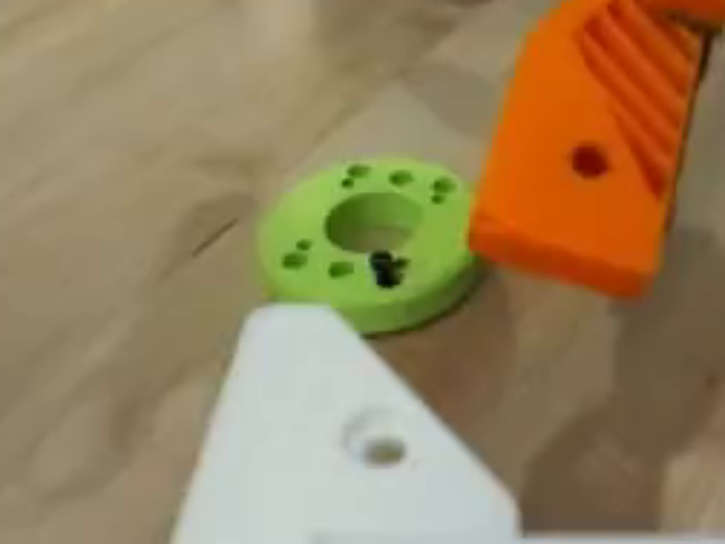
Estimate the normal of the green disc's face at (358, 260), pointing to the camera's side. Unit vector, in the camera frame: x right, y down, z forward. (-0.13, -0.73, -0.67)
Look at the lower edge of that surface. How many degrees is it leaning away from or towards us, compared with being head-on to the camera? Towards by 48°.
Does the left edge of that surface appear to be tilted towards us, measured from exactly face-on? No.
